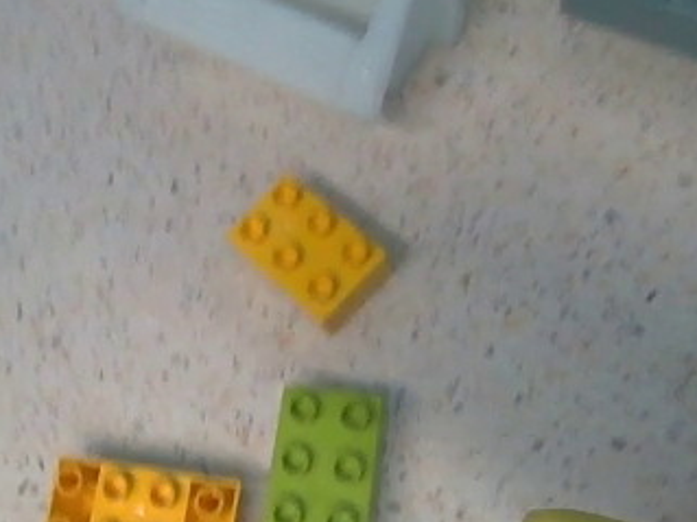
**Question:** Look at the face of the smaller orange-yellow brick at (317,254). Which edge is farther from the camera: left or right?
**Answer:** The left edge.

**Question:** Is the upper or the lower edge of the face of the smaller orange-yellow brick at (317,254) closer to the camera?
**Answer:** The lower edge.

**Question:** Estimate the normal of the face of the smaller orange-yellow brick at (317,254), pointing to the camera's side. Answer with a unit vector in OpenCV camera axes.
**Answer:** x=-0.13, y=-0.34, z=-0.93

